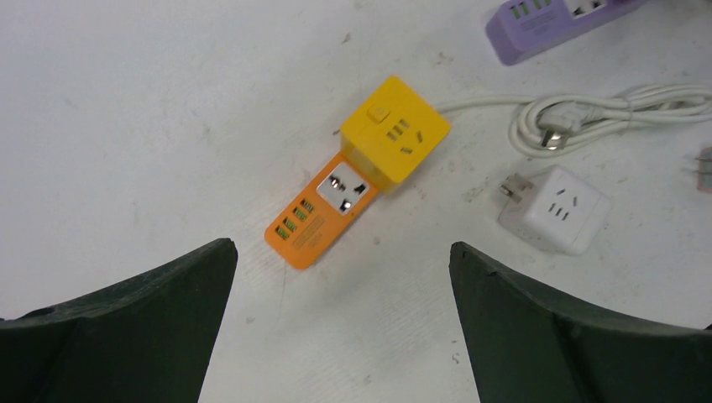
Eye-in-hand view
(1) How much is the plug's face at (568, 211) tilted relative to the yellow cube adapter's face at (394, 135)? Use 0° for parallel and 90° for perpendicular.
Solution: 2 deg
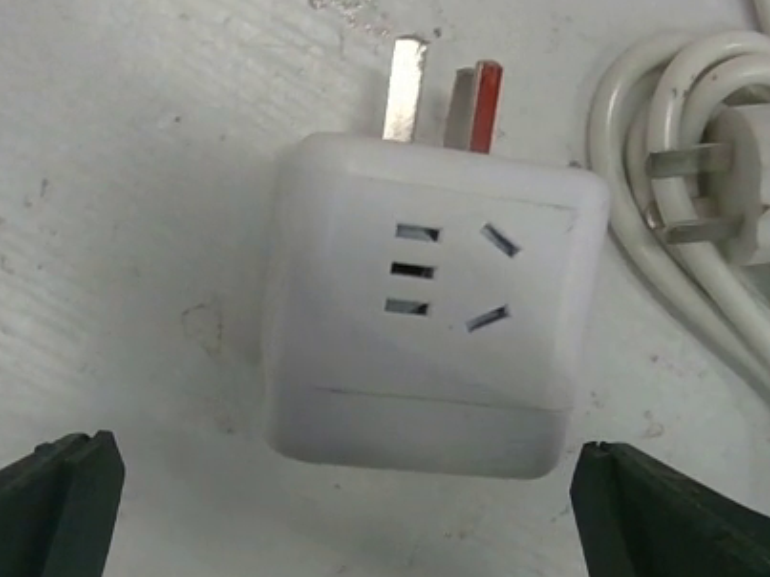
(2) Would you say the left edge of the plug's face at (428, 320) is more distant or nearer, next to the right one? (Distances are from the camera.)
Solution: nearer
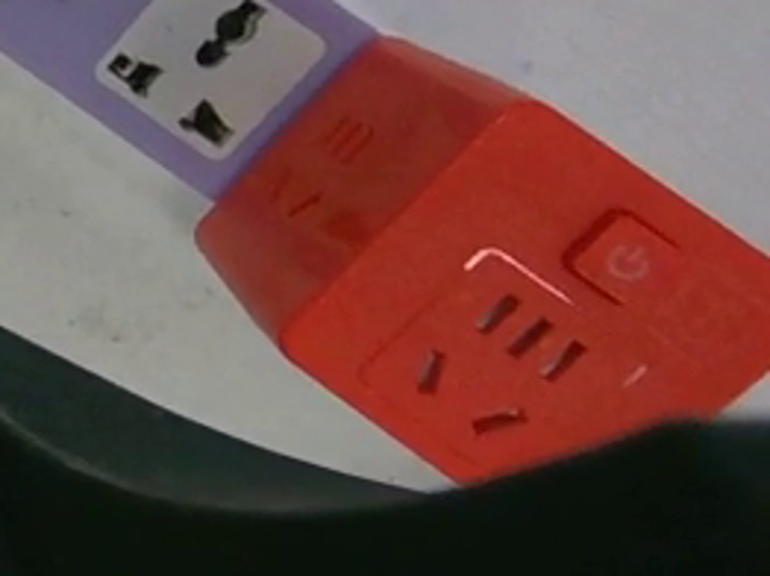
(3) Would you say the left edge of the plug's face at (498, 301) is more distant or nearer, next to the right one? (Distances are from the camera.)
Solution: nearer
